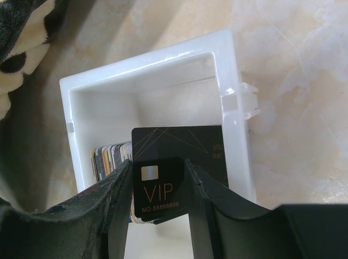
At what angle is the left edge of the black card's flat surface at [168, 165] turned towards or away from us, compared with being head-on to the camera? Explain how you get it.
Normal (right, down, forward): x=0.39, y=-0.14, z=-0.91
Result: 22 degrees towards
